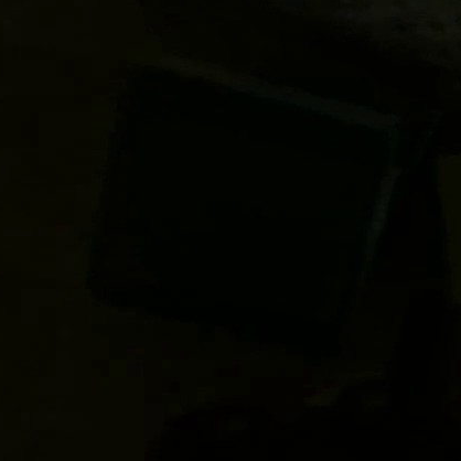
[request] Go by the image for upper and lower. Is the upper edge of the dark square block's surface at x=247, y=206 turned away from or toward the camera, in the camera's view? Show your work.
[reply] Normal (right, down, forward): [-0.26, 0.17, -0.95]
Result: toward the camera
